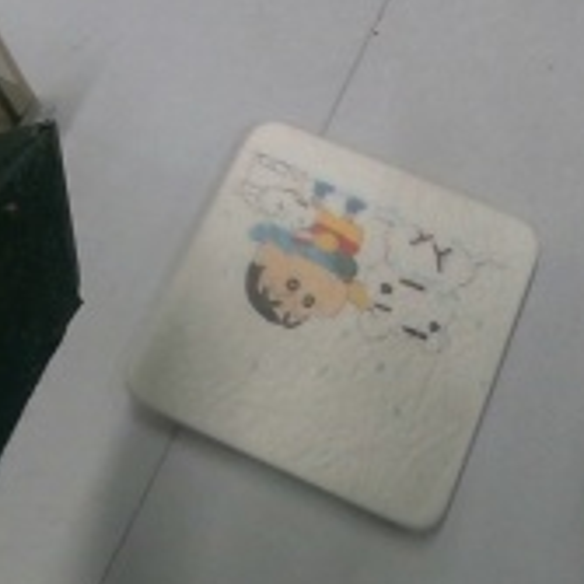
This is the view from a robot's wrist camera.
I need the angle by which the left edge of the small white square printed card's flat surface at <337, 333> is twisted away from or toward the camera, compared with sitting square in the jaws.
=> toward by 2°
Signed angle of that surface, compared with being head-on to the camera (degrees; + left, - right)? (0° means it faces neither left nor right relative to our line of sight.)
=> -3
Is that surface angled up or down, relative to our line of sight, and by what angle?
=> up by 12°
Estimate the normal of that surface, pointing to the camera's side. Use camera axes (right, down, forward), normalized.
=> [0.00, -0.25, -0.97]
